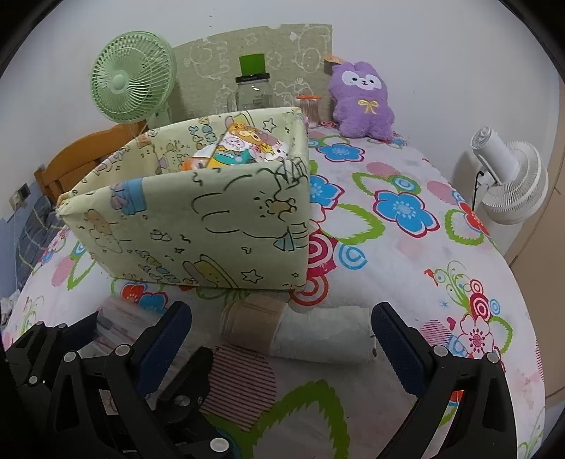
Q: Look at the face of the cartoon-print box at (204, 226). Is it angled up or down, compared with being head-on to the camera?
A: Down
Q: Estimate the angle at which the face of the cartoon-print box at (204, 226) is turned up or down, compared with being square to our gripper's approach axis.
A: 30° down
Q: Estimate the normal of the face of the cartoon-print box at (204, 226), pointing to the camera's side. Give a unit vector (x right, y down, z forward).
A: [-0.03, 0.66, -0.75]
